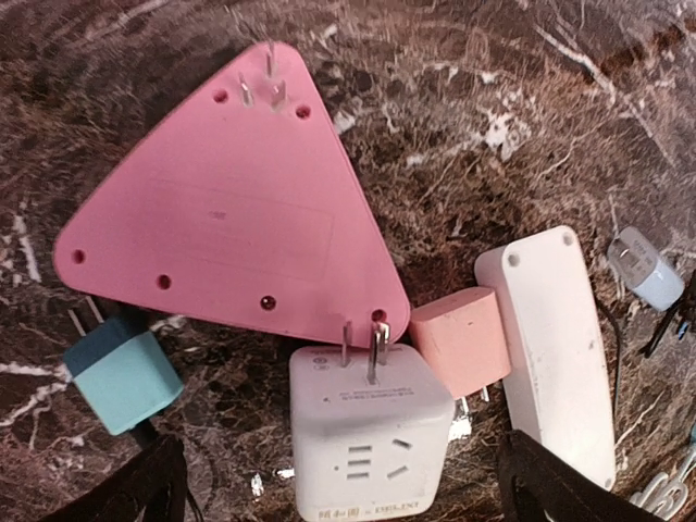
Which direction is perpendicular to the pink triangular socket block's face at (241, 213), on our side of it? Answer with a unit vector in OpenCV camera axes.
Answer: [0.19, 0.04, -0.98]
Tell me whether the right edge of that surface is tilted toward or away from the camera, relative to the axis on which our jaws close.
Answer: Away.
